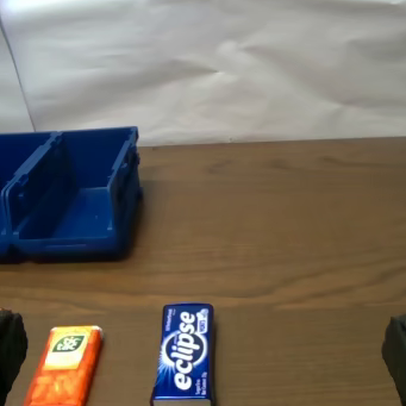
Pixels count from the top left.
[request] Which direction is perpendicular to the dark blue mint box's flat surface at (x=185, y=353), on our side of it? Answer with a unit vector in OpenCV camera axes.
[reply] [-0.04, -0.84, -0.55]
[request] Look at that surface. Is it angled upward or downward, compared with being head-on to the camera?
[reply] up
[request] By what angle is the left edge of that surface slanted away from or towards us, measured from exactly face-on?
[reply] 5 degrees away
